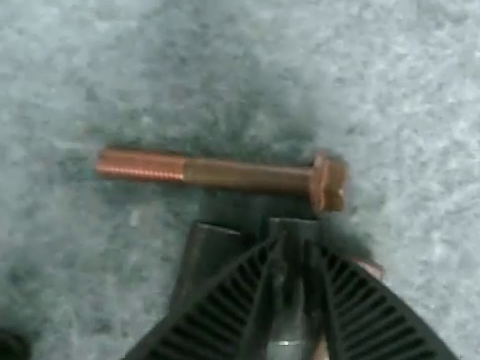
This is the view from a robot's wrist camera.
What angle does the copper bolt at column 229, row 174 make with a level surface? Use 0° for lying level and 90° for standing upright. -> 0 degrees.
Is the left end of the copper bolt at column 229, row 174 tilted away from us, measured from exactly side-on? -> Yes.
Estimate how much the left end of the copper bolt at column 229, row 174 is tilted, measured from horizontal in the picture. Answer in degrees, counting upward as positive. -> 6
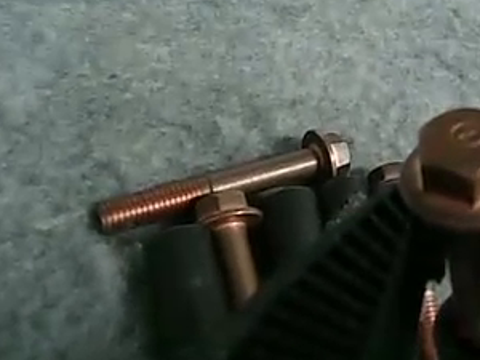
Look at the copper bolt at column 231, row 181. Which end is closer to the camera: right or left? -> The left end.
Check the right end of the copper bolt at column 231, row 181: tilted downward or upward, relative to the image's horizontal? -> Upward.
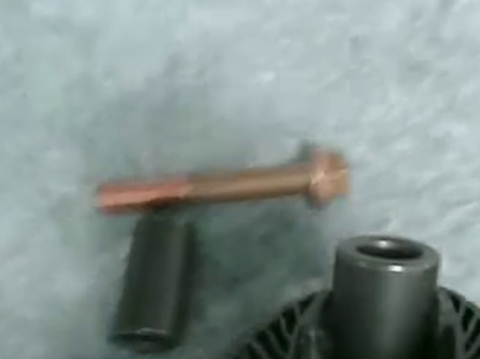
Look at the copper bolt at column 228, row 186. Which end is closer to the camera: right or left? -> The right end.
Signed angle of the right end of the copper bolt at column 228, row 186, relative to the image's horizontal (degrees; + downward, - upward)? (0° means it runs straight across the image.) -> -5
